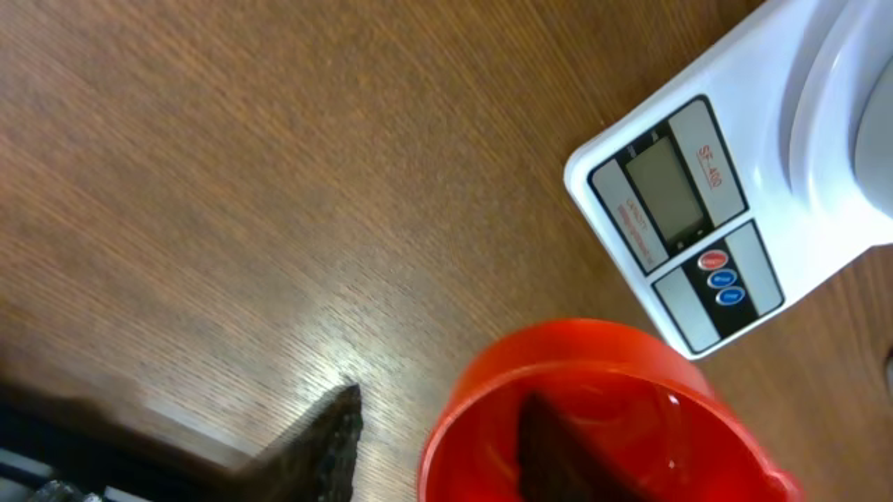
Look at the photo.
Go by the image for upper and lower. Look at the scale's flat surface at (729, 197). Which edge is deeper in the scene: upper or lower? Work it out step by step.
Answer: Normal (right, down, forward): (0.16, 0.48, -0.86)
Result: lower
